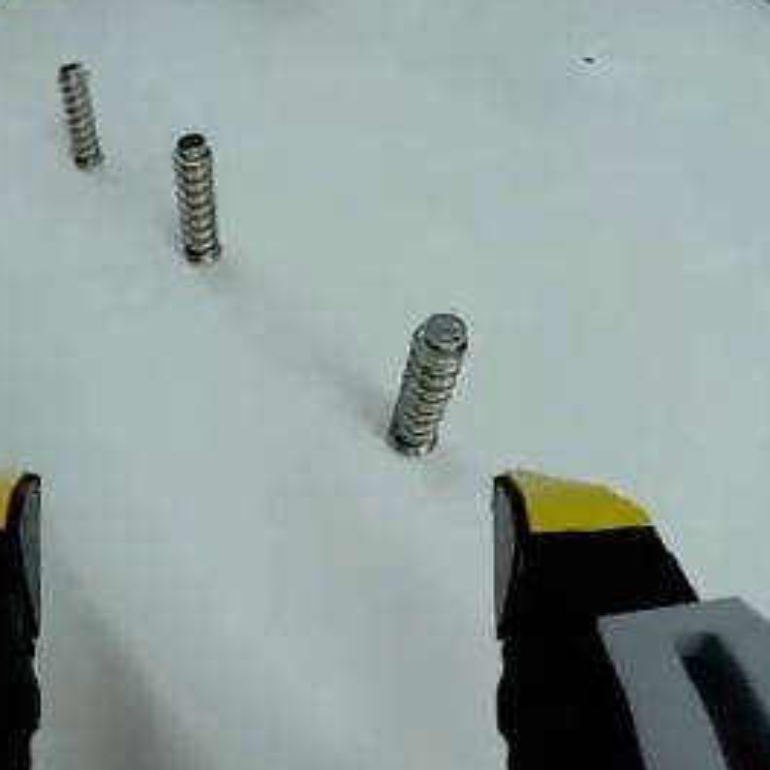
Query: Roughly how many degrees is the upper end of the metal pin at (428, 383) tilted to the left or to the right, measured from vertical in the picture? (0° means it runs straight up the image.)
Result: right by 17 degrees
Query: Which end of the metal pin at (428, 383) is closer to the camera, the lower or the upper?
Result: upper
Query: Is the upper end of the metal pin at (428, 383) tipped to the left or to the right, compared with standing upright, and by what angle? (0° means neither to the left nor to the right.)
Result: 0 degrees
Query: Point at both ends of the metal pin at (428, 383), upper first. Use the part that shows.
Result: (448, 313) and (405, 453)
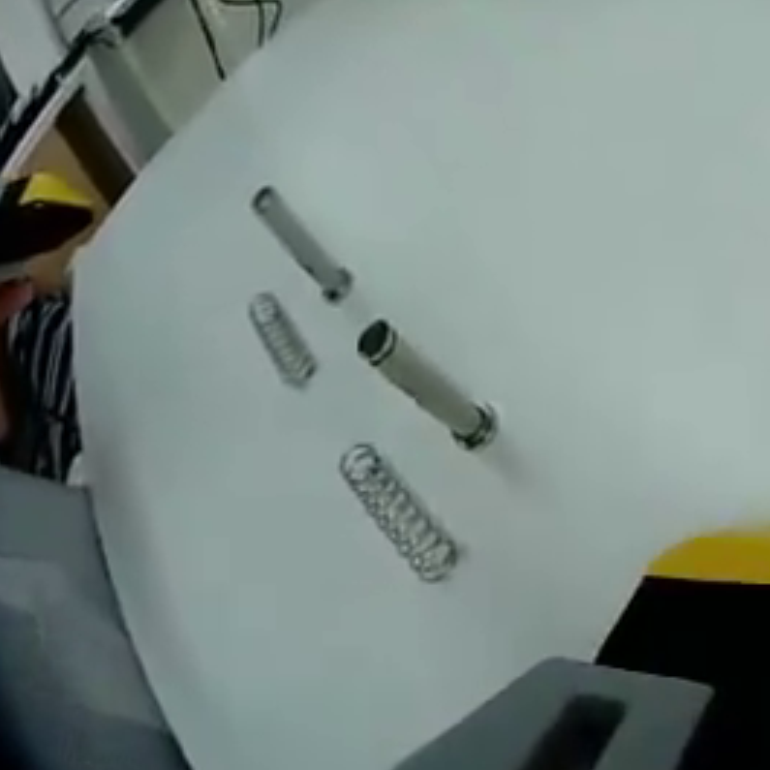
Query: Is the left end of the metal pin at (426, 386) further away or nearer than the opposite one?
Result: nearer
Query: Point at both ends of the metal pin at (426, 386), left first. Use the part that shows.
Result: (363, 330) and (491, 438)
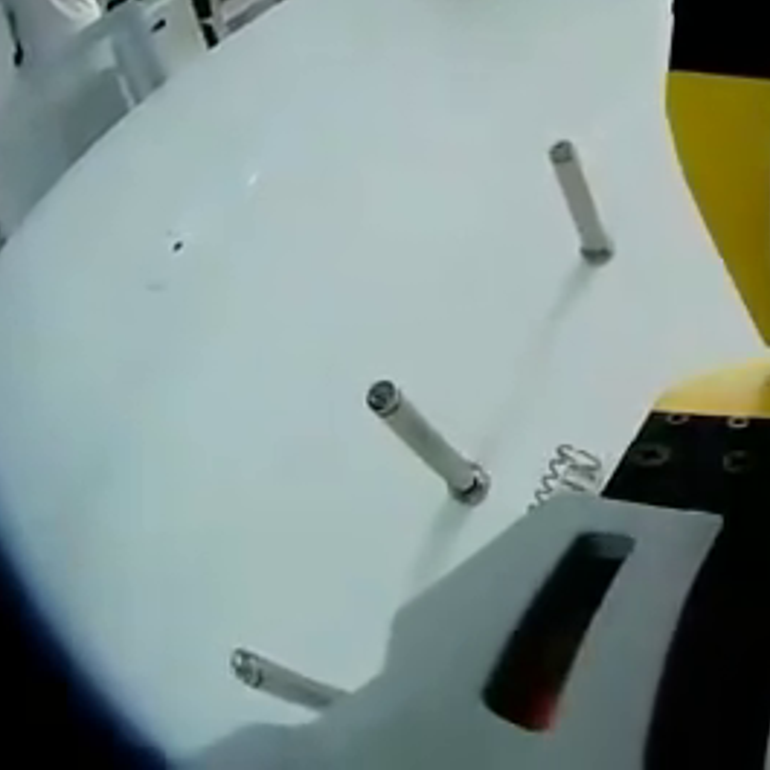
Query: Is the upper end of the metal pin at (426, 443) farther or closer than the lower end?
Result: closer
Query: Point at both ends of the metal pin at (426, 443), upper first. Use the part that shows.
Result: (373, 385) and (484, 497)
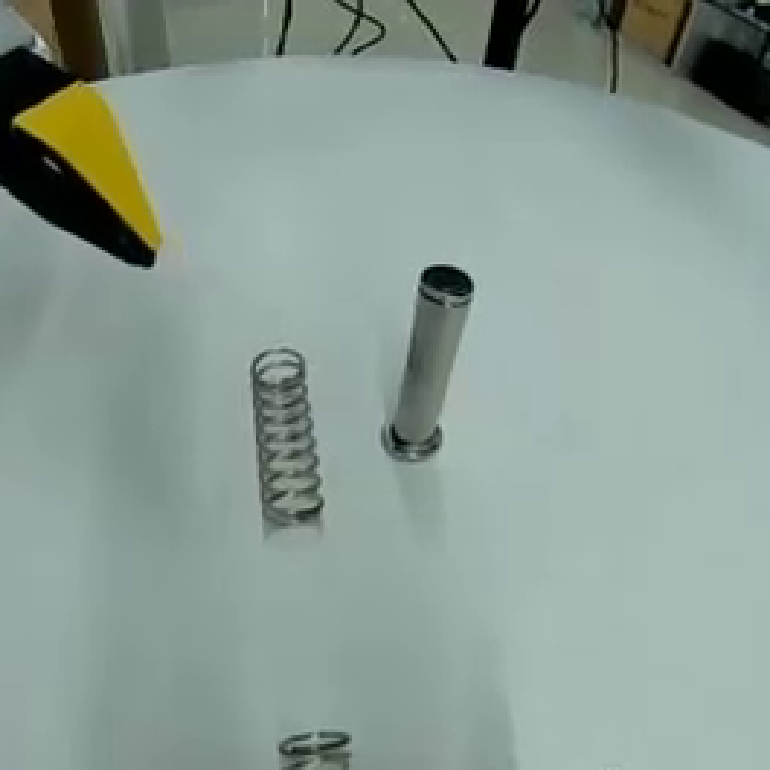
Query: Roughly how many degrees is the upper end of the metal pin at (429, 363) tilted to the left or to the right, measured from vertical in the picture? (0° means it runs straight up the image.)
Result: right by 12 degrees
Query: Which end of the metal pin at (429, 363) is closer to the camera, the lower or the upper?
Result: upper
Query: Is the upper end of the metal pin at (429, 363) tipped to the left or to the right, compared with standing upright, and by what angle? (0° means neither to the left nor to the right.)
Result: left by 1 degree
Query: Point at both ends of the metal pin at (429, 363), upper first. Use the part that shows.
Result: (449, 266) and (407, 461)
